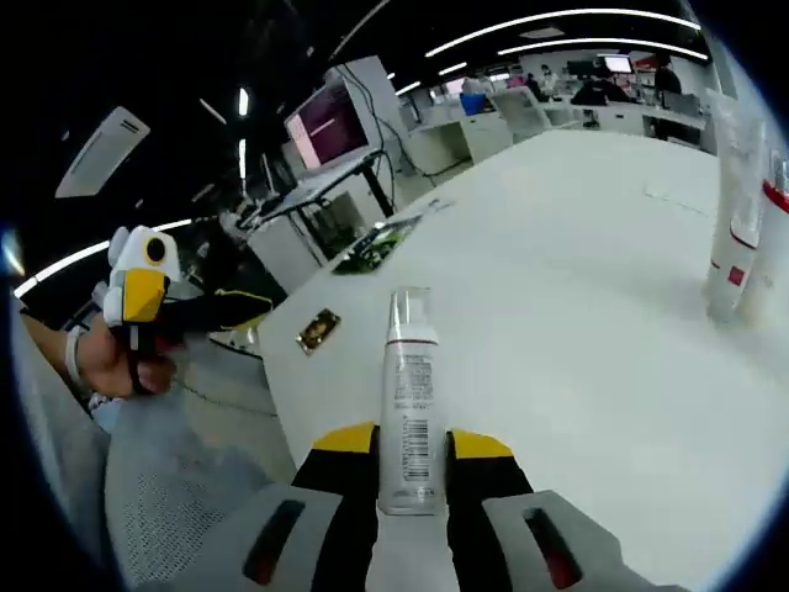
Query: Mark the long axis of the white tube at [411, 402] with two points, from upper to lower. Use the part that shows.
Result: [407, 287] and [414, 514]
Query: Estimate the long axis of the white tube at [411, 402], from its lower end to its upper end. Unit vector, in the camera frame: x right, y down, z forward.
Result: [0.01, -0.74, 0.67]
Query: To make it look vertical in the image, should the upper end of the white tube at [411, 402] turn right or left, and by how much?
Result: Turn it 2° right.
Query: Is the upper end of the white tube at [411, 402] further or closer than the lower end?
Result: Further.
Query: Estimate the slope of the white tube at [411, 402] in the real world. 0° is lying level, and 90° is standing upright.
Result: 9°.
